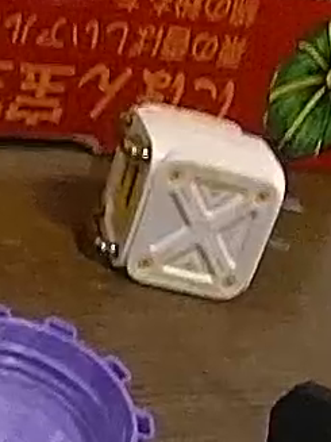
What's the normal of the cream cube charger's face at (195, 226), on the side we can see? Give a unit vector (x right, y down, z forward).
(0.25, 0.50, -0.83)
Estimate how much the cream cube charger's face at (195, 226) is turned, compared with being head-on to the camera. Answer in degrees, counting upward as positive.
-32
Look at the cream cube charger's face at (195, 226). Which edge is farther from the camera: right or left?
the right edge
